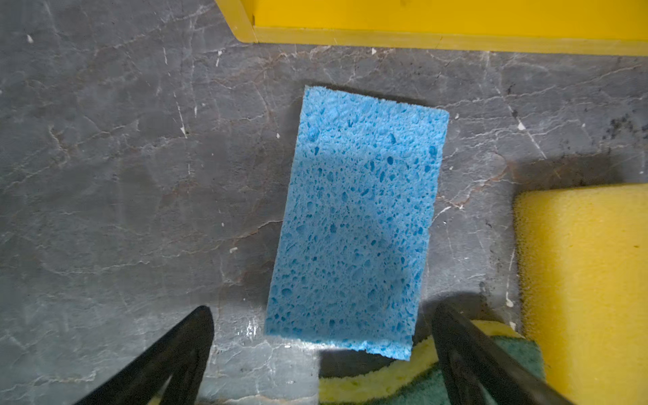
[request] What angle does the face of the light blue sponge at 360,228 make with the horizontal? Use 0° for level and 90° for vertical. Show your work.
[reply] Normal (right, down, forward): (0.01, 0.04, -1.00)
Up: (0.01, 0.03, -1.00)
Result: 0°
